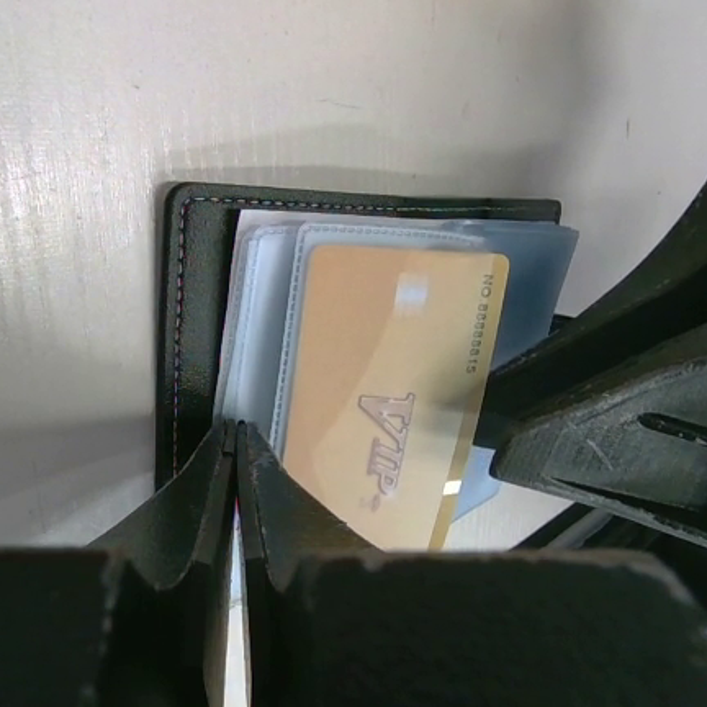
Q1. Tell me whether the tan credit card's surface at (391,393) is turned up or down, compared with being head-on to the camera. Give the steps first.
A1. Normal (right, down, forward): [0.43, 0.32, -0.84]
Result: Down

